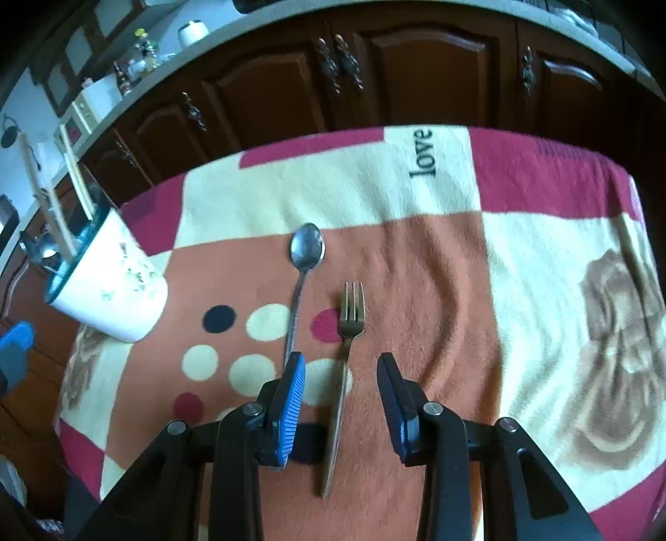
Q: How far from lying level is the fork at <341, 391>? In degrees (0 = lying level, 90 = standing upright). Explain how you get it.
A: Ends: upper <356, 282>; lower <323, 498>
Axis, lower to upper (right, down, forward): (0.16, -0.80, 0.57)
Up: (-0.23, -0.58, -0.78)
Result: 1°
